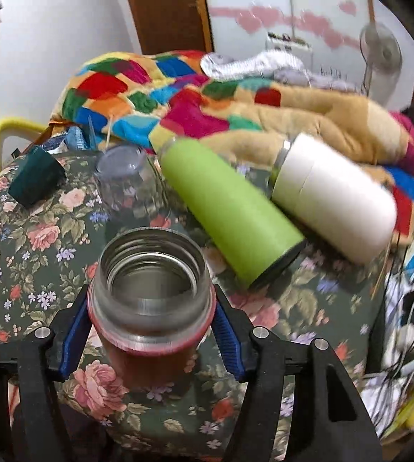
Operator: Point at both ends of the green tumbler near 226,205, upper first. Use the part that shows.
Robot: 165,143 and 281,273
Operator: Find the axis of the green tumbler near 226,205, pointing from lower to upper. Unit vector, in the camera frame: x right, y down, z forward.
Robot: (-0.55, -0.71, 0.44)
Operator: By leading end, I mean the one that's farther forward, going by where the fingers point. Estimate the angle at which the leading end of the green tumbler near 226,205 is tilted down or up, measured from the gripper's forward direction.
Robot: 37 degrees up
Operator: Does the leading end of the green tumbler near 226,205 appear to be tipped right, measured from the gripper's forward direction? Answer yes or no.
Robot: no
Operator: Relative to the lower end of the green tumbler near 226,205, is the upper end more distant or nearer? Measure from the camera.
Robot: more distant
